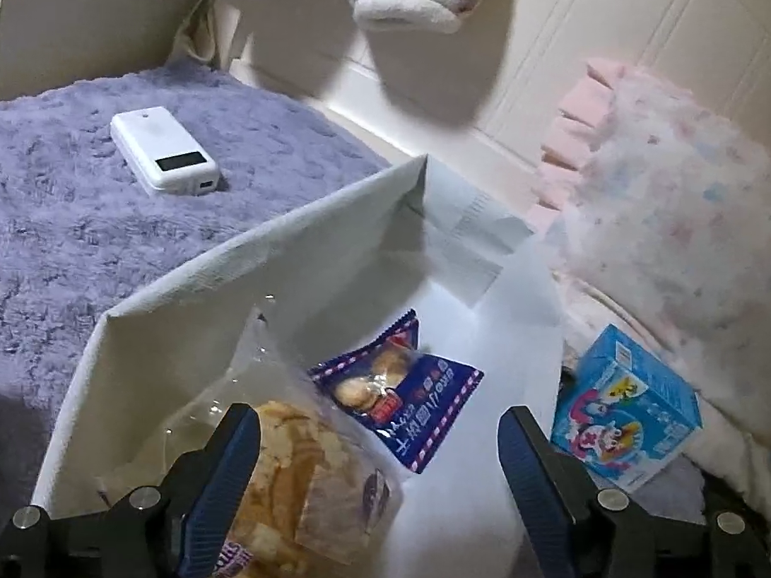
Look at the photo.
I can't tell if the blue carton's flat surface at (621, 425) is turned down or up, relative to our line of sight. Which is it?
down
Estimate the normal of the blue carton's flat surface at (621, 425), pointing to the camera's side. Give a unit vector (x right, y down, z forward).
[-0.46, 0.32, -0.83]
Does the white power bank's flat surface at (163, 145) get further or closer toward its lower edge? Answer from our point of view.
closer
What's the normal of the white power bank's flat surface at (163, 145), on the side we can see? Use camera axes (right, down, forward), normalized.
[0.36, -0.66, -0.66]
